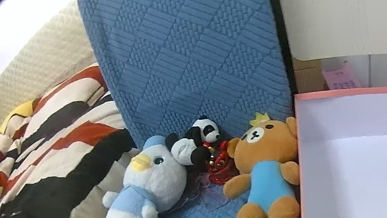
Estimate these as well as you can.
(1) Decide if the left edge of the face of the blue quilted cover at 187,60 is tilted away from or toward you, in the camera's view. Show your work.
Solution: Normal (right, down, forward): x=-0.31, y=0.38, z=-0.87
Result: Away.
